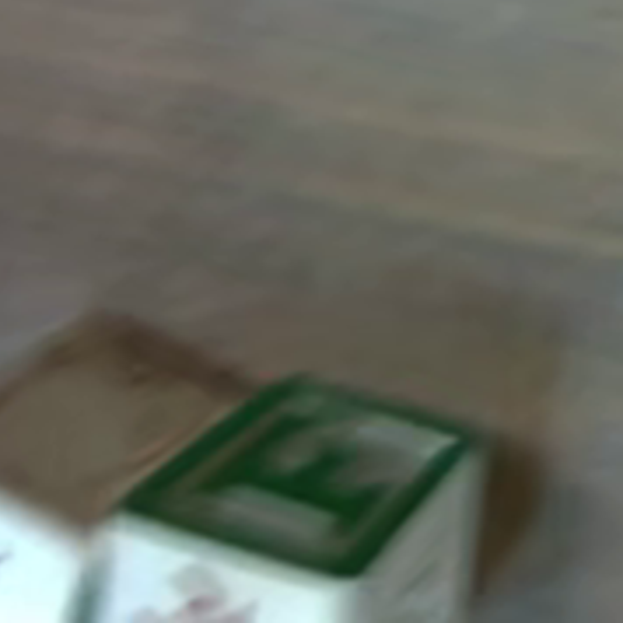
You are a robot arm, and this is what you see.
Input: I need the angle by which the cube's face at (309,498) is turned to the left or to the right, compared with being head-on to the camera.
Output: right by 2 degrees
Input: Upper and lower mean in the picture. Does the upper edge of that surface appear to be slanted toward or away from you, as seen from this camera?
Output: away
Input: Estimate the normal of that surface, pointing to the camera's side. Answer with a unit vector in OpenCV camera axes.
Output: [0.05, -0.80, -0.60]
